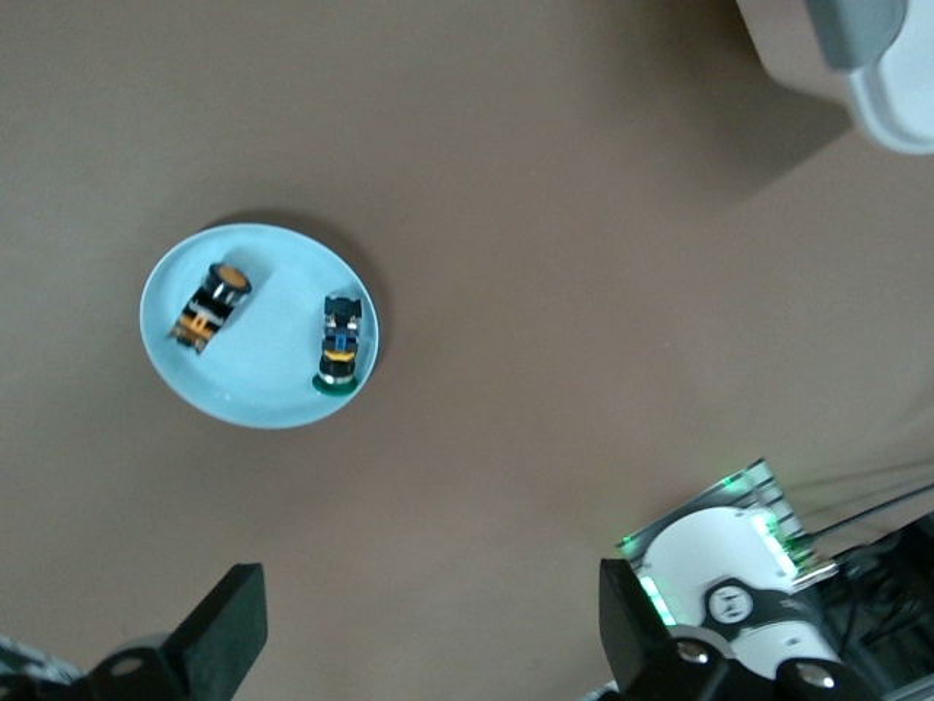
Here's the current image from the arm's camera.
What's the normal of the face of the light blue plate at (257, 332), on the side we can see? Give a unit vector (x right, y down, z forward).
x=0.13, y=0.49, z=-0.86
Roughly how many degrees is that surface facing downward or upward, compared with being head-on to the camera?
28° downward.
